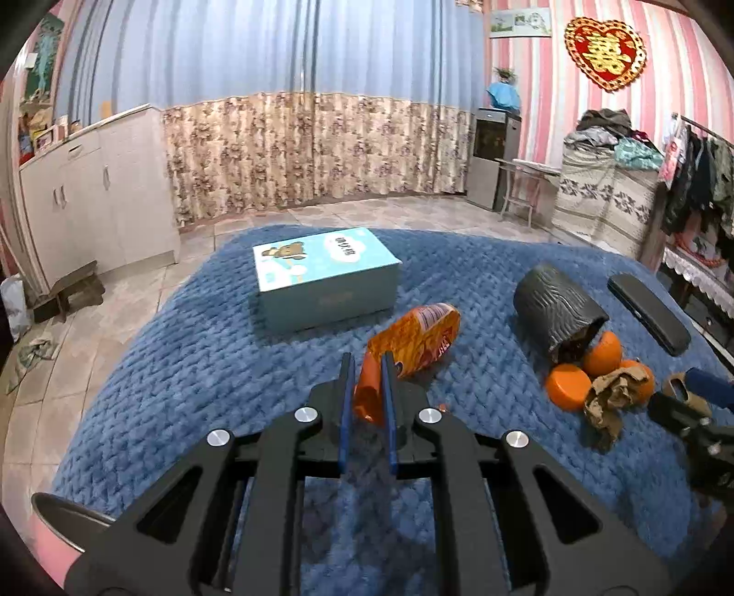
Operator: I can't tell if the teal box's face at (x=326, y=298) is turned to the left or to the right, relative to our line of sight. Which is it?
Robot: right
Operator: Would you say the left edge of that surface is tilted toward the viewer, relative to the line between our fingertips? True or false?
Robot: true
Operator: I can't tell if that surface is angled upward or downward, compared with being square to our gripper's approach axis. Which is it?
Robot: down
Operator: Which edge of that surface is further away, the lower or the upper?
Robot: lower
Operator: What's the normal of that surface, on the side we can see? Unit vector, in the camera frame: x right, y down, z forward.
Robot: (0.40, 0.53, -0.75)
